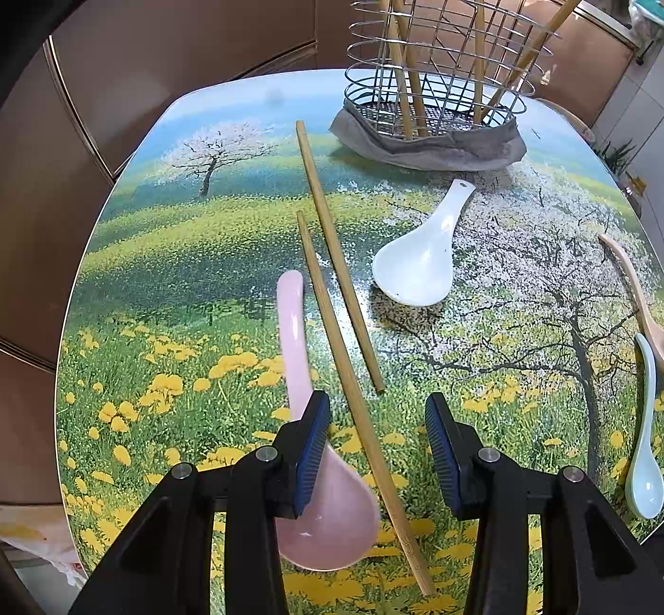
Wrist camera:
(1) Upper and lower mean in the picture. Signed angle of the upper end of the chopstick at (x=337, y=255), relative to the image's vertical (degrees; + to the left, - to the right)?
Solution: 17
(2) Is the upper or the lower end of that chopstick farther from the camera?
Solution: Upper
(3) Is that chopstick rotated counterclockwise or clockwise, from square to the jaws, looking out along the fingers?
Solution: CCW
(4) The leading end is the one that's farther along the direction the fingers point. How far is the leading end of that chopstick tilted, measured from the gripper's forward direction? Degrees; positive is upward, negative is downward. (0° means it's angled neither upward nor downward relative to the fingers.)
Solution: 56
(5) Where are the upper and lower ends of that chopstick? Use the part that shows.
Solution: (x=296, y=121) and (x=380, y=391)
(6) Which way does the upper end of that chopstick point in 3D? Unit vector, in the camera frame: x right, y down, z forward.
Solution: x=-0.26, y=-0.88, z=0.40
